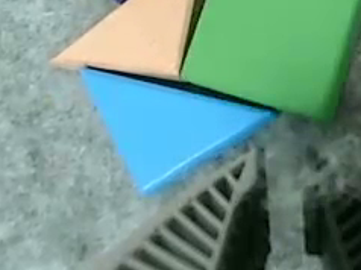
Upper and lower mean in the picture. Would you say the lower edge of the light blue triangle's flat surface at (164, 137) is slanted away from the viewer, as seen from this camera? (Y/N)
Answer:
N
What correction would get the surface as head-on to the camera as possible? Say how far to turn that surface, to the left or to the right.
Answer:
turn it 28° right
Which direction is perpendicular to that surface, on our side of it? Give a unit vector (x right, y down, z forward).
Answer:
[-0.44, -0.18, -0.88]
